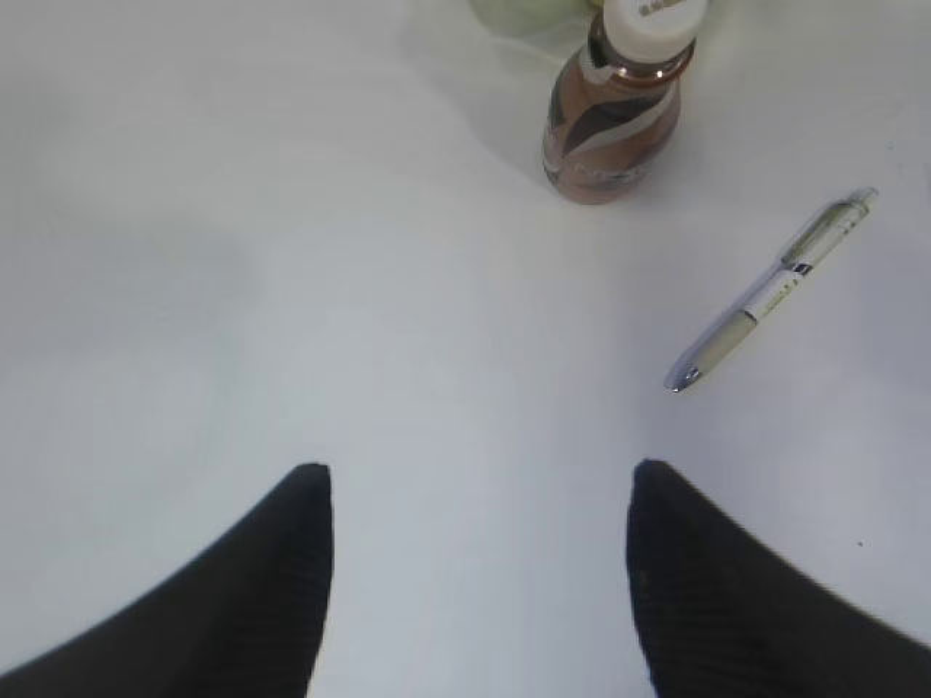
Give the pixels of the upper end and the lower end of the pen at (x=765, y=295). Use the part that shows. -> (x=870, y=187) and (x=671, y=391)
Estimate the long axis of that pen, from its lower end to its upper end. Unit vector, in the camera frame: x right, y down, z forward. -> (0.70, -0.71, 0.00)
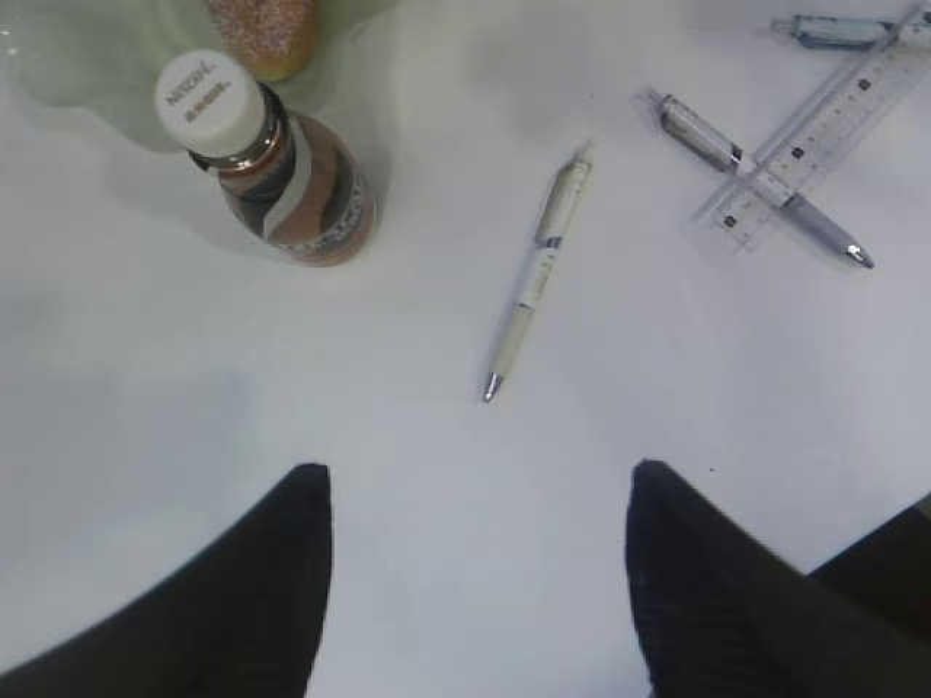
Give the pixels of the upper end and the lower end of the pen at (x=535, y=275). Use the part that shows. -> (x=585, y=141) and (x=488, y=404)
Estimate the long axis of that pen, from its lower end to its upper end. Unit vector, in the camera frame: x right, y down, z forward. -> (0.35, -0.94, 0.05)
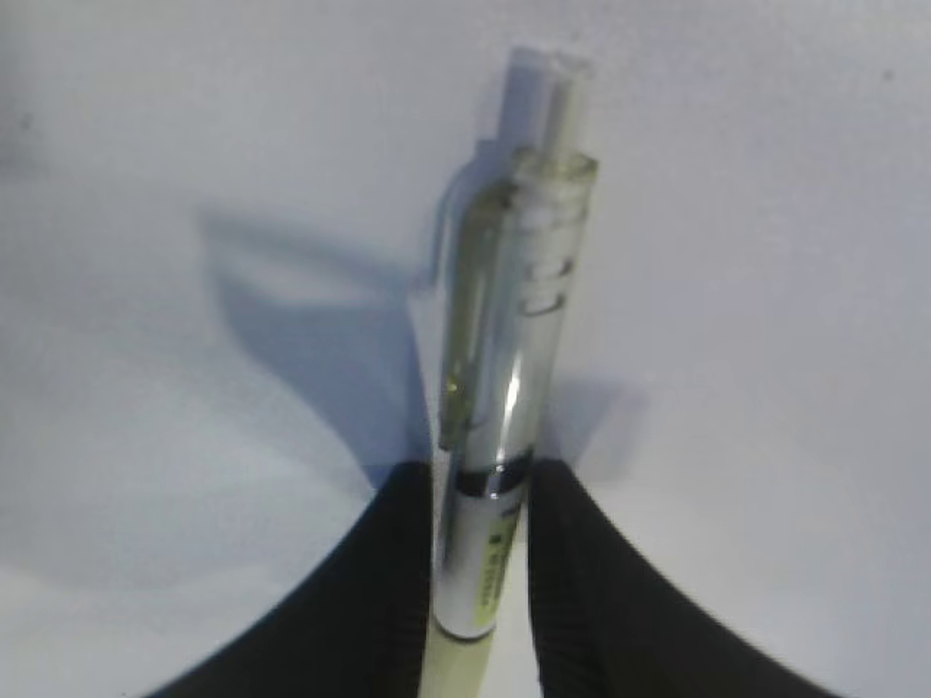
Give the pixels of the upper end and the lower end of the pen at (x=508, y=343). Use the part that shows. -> (x=563, y=54) and (x=454, y=636)
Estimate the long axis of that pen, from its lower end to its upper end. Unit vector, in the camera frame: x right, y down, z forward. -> (0.13, -0.86, -0.49)
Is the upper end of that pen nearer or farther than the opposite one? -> nearer
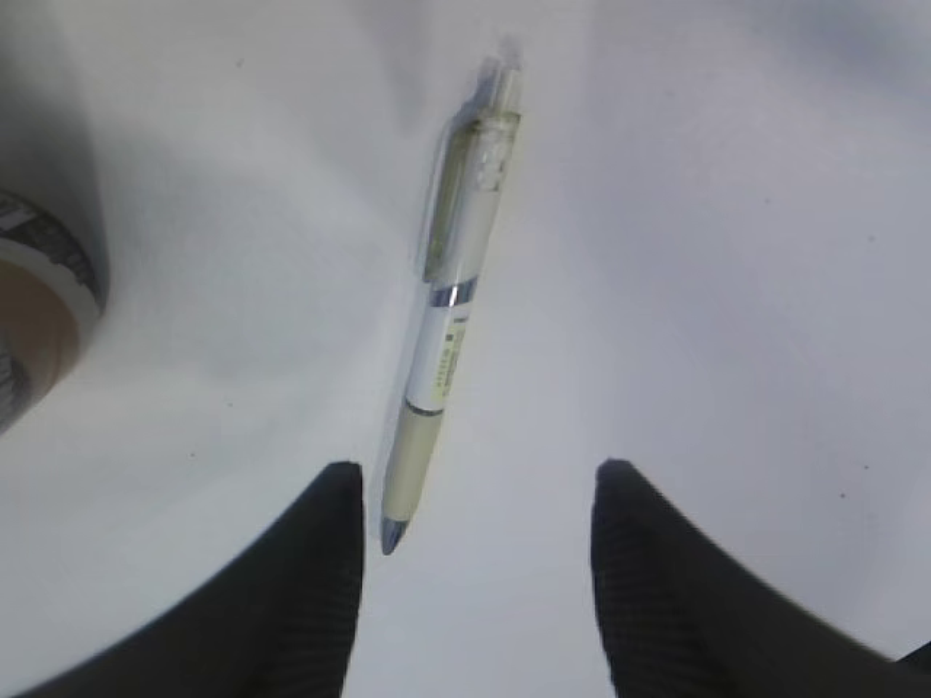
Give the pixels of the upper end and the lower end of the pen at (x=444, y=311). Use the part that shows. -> (x=498, y=65) and (x=389, y=554)
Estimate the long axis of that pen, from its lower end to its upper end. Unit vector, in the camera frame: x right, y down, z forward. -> (0.21, -0.89, -0.40)
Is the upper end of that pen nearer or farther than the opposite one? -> nearer
